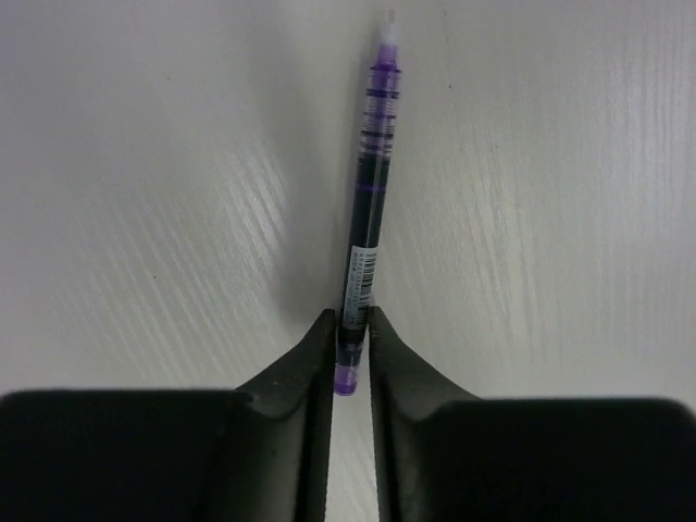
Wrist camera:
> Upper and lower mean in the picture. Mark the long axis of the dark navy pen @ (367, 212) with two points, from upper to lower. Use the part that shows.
(393, 11) and (343, 394)
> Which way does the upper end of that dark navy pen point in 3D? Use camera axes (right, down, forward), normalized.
[0.11, -0.93, -0.34]
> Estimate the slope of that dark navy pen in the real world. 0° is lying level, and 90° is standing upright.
2 degrees
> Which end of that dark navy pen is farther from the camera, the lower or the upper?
The lower end
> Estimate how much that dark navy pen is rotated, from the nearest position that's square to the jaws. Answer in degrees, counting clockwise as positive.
8
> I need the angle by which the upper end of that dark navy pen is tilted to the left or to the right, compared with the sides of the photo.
To the right by 7 degrees
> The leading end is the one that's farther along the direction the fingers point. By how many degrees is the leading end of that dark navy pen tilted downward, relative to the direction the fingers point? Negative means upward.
-60
